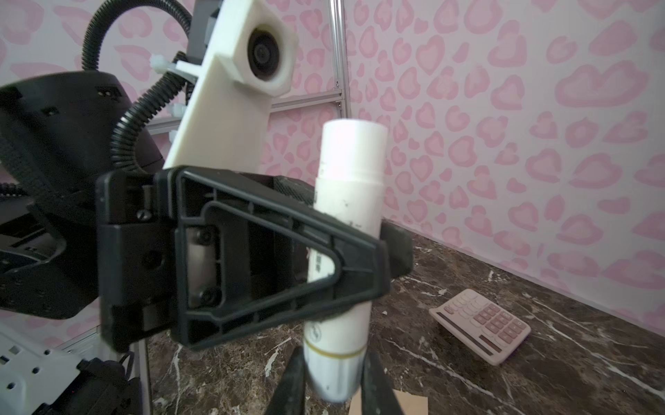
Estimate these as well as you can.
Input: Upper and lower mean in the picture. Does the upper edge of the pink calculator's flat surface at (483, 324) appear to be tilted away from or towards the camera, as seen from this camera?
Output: away from the camera
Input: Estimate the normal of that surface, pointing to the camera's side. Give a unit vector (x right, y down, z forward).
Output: (0.00, -0.92, -0.39)
